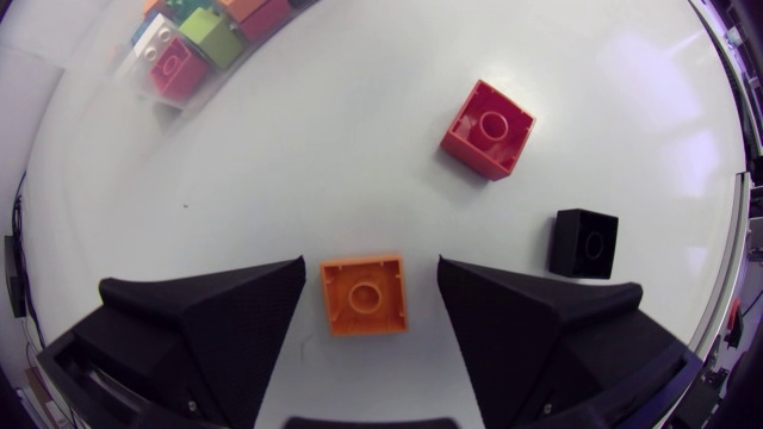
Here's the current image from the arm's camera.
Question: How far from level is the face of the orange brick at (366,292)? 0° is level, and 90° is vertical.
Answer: 2°

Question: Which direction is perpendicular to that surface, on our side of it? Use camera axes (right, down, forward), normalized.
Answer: (-0.05, -0.01, -1.00)

